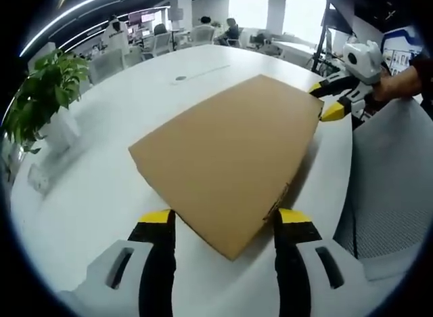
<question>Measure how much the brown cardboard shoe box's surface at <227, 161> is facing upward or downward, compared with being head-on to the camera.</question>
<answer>up by 34°</answer>
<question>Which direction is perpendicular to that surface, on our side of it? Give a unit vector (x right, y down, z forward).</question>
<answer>x=0.00, y=-0.57, z=-0.82</answer>
